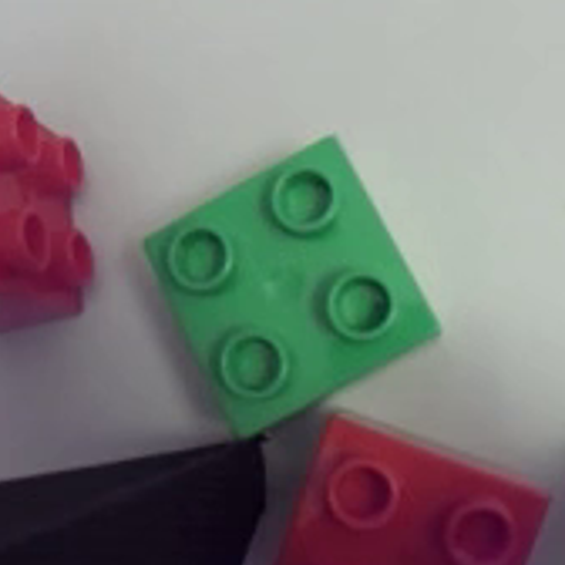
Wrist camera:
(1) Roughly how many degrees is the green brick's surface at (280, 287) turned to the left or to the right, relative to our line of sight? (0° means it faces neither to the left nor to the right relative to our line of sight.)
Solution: 12° left
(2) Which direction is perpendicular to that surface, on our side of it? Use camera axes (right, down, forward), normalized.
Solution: x=-0.21, y=-0.11, z=-0.97
